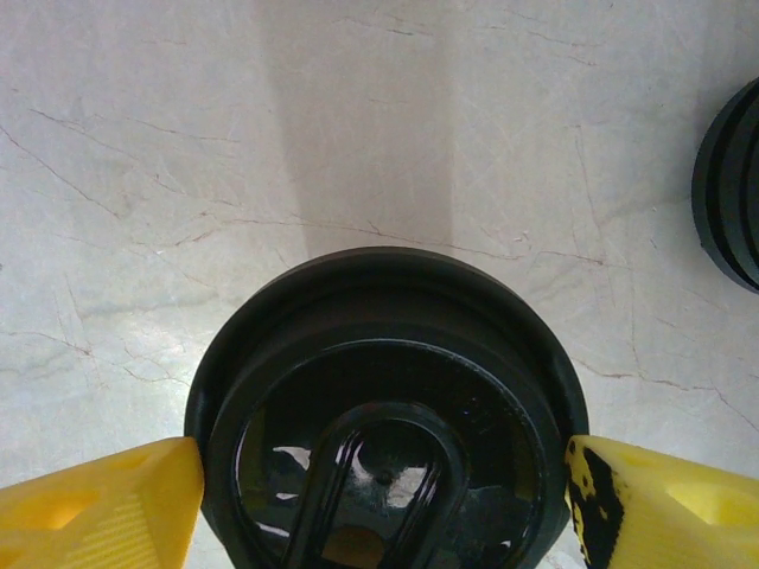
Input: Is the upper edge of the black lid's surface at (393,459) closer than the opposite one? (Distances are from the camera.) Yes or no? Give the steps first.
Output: Normal (right, down, forward): x=-0.02, y=0.25, z=-0.97
Result: Yes
